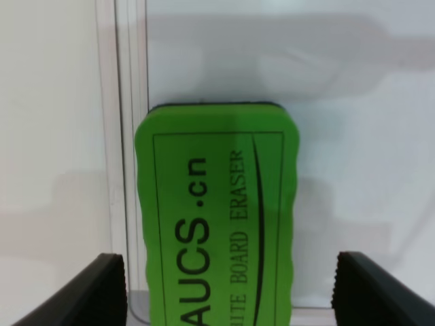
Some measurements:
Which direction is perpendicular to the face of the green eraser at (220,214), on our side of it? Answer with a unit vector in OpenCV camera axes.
x=-0.01, y=0.36, z=-0.93
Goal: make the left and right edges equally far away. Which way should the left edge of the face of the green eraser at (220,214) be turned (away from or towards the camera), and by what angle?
0°
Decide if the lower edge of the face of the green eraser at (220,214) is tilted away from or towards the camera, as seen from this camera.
away
